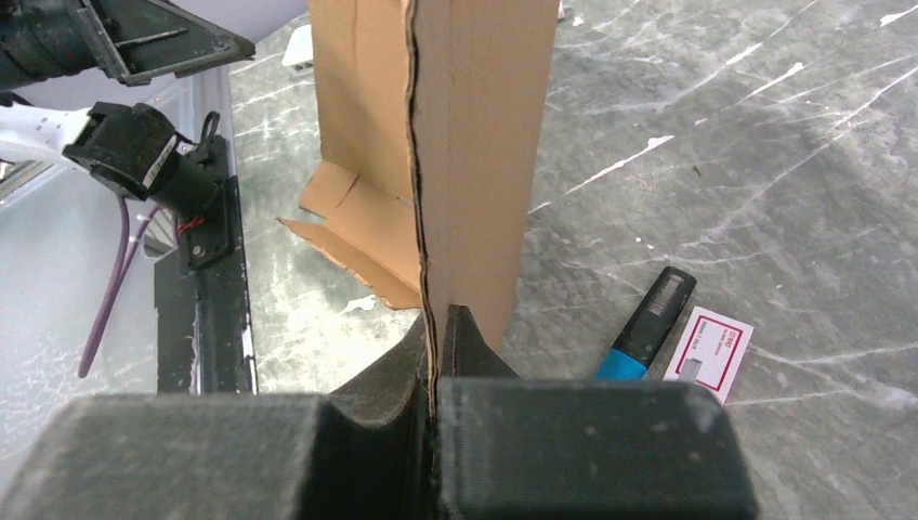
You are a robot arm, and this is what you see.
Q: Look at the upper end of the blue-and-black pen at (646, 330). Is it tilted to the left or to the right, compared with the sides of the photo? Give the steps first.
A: Ends: upper (683, 271); lower (610, 387)
Result: right
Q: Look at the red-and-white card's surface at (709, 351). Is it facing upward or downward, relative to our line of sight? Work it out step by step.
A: Normal (right, down, forward): (-0.39, -0.41, -0.82)
Result: up
